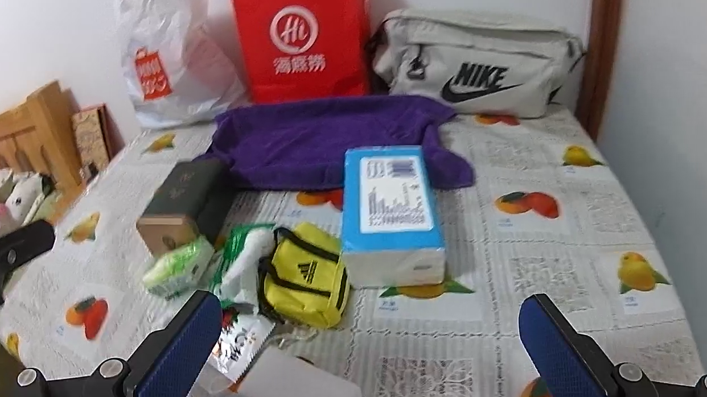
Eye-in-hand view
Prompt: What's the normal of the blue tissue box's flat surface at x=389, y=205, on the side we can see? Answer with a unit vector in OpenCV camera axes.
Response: x=-0.08, y=-0.75, z=-0.66

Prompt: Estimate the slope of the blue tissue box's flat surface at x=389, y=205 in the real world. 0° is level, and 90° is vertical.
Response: 2°

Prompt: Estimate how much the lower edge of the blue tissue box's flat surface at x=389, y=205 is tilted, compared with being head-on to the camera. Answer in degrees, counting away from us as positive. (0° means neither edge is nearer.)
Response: -48

